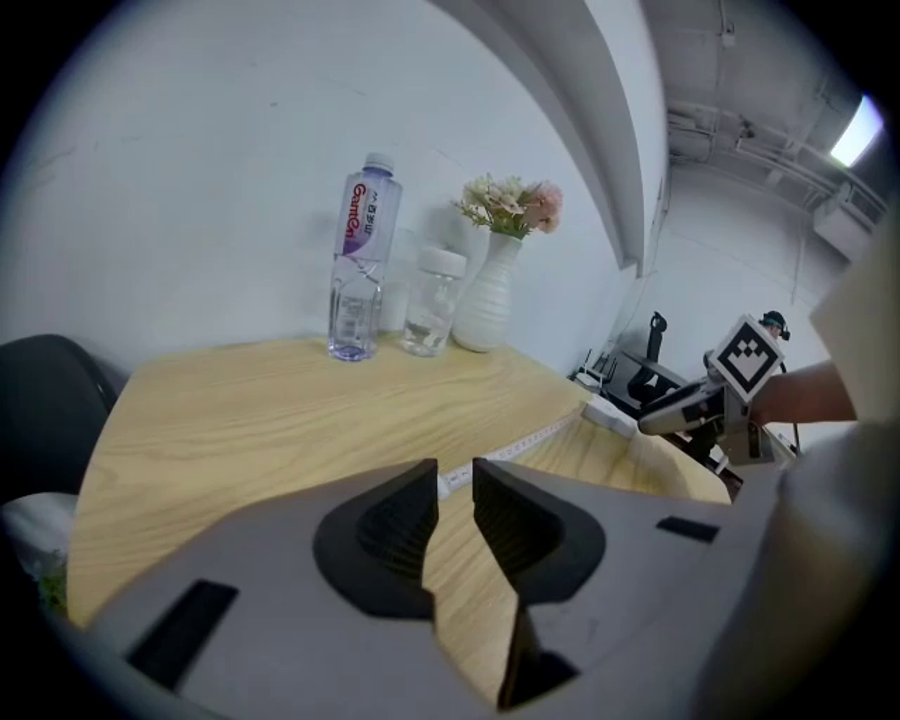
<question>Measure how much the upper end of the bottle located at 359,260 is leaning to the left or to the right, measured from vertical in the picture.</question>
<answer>9° right.</answer>
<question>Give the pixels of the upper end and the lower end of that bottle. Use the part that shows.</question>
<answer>383,154 and 349,360</answer>
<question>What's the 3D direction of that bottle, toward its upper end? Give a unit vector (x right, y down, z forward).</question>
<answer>[0.26, -0.86, -0.44]</answer>
